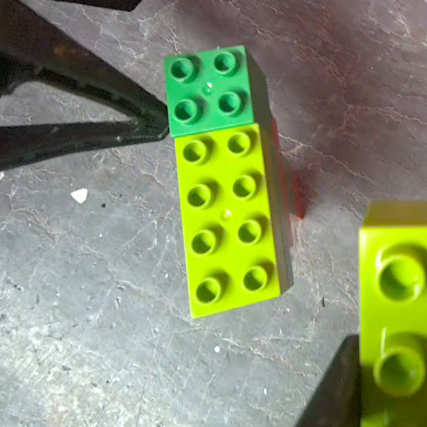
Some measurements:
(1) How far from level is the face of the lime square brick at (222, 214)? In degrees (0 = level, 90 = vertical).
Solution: 3°.
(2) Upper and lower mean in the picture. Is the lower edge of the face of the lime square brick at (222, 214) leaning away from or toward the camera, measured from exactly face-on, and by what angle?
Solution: Toward by 1°.
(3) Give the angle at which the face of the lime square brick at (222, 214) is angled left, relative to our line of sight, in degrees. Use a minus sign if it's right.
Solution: 16
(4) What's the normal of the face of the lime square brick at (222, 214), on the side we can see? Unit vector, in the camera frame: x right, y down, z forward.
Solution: [-0.30, -0.02, -0.95]
